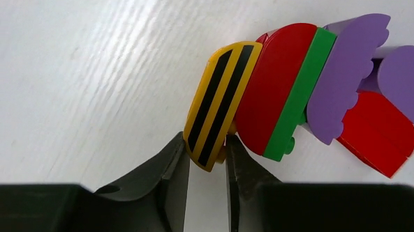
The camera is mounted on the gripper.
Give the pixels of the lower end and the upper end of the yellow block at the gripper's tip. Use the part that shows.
(191, 164) and (243, 36)
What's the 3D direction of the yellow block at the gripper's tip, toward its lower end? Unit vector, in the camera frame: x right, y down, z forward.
[-0.36, 0.91, 0.22]
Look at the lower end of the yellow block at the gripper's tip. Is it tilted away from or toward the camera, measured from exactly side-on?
away
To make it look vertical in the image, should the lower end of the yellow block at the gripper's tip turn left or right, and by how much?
turn it 22° right
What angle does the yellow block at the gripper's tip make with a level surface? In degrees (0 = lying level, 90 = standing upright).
3°
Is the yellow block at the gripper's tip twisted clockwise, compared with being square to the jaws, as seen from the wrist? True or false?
true
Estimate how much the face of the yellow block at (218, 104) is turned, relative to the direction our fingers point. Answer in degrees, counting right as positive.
2
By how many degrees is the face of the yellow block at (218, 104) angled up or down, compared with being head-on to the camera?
10° down
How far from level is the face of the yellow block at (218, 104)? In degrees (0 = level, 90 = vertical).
5°
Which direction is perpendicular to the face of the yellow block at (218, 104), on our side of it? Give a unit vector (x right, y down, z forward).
[-0.03, 0.22, -0.97]
